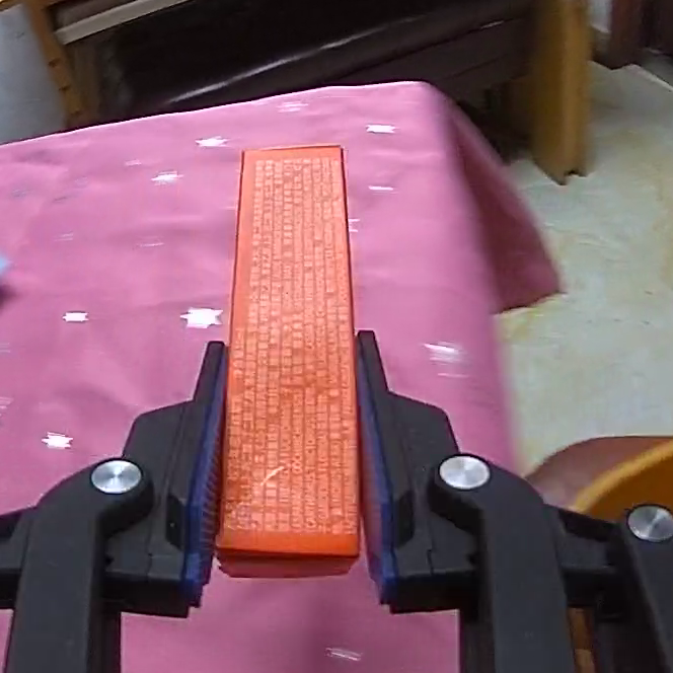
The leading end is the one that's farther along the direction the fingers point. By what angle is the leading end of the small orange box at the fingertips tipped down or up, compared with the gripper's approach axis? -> Up by 35°.
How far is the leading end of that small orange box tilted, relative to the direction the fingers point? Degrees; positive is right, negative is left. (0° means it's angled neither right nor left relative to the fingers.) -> 0
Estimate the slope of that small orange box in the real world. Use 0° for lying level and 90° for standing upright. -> 11°.
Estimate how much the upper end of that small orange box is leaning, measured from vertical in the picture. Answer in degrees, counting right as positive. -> 0
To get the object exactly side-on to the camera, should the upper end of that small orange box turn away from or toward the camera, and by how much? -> Turn it toward the camera by 29°.
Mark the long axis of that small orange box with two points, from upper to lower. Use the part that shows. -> (291, 145) and (292, 577)
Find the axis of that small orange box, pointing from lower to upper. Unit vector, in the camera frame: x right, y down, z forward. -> x=-0.04, y=-0.88, z=0.47
